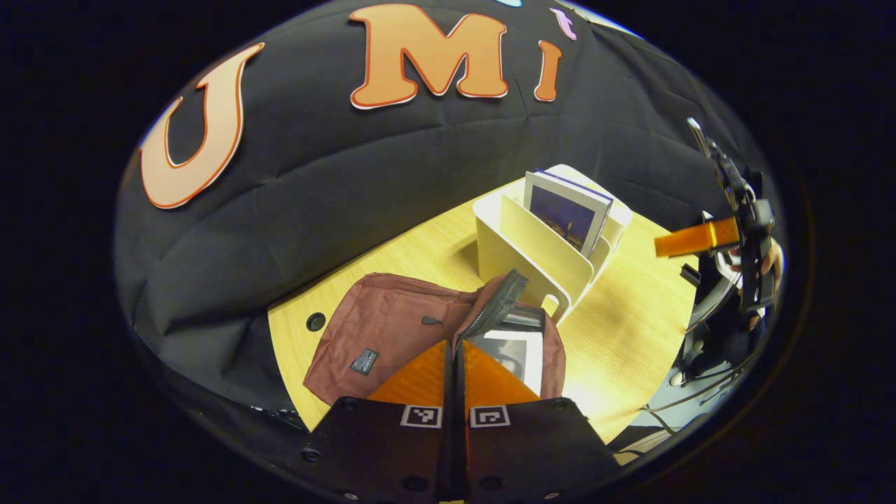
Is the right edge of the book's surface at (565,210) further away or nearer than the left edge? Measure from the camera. Nearer
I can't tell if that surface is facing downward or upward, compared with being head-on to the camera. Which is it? Down
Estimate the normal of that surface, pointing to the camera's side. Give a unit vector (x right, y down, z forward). x=-0.81, y=0.48, z=-0.35
